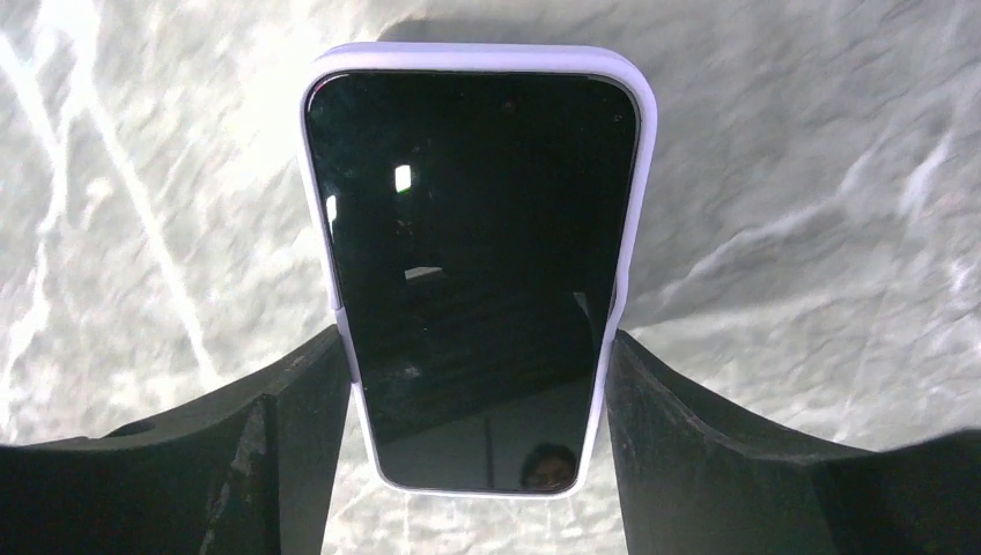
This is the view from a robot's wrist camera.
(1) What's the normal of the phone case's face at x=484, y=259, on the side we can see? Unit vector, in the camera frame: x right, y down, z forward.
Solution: (-0.05, 0.54, -0.84)
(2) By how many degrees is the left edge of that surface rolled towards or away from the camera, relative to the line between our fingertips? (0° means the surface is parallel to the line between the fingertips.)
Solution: 2° away
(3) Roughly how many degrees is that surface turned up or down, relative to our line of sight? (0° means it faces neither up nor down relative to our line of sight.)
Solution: 31° down
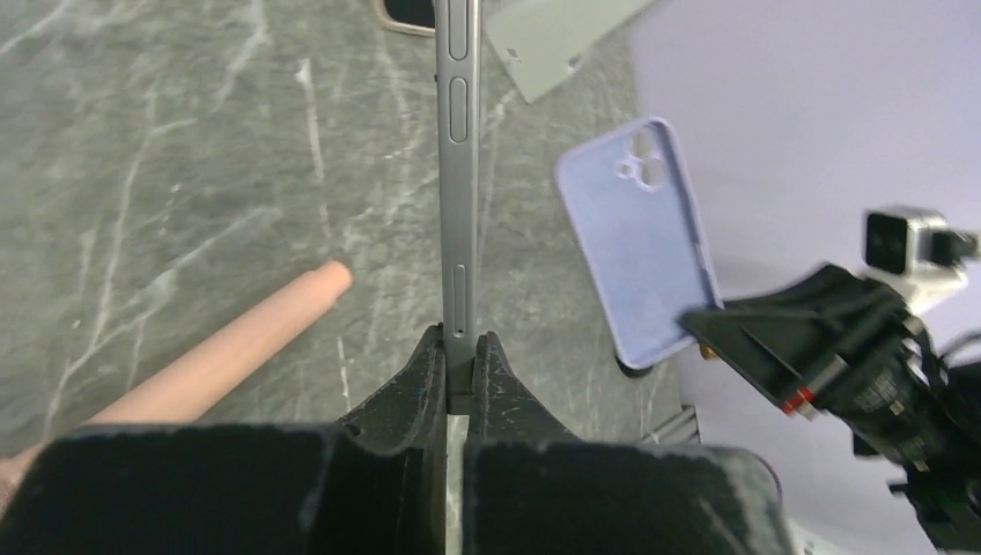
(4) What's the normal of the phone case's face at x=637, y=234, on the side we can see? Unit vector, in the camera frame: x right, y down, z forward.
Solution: (0.10, 0.28, -0.95)
